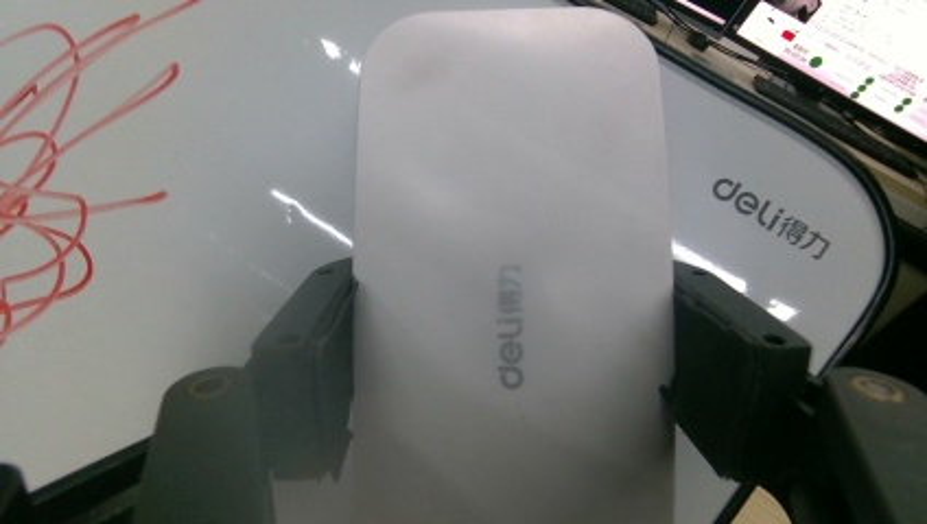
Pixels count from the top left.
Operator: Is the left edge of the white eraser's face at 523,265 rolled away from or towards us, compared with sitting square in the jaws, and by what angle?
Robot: 3 degrees away from us
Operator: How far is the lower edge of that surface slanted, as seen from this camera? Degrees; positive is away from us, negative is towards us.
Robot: -6
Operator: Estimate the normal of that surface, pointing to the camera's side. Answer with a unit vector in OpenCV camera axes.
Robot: x=-0.05, y=-0.11, z=-0.99
